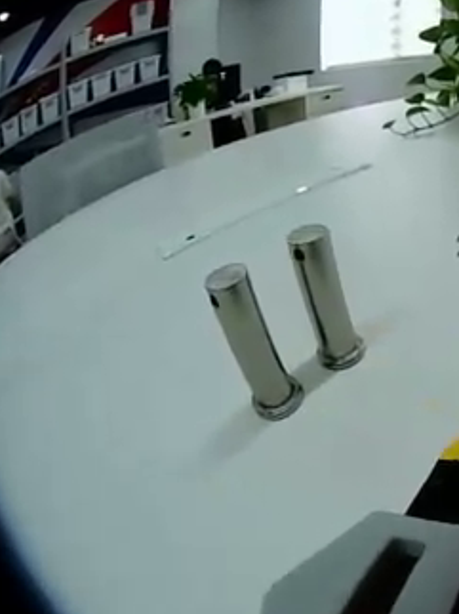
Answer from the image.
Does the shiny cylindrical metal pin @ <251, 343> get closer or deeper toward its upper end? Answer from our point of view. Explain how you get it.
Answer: Ends: upper <223, 267>; lower <286, 416>
Axis, lower to upper (right, down, forward): (-0.34, -0.82, -0.47)
Result: Closer.
